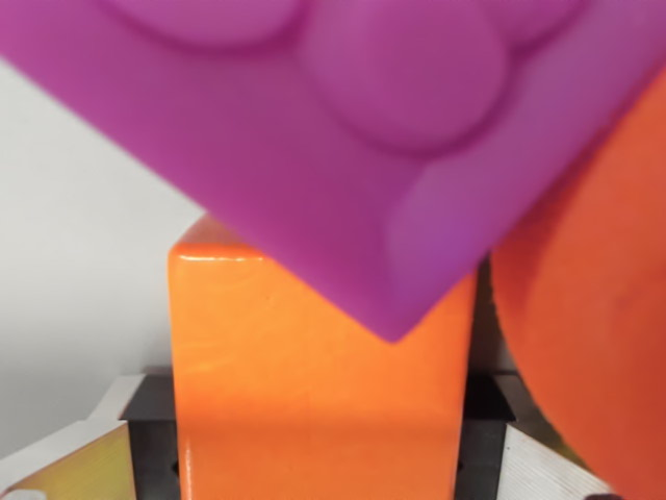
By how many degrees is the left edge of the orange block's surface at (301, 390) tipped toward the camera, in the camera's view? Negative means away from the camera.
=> -4
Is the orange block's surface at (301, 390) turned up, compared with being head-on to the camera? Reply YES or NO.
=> NO
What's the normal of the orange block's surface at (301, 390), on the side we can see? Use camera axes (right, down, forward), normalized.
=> [0.00, 0.29, -0.96]
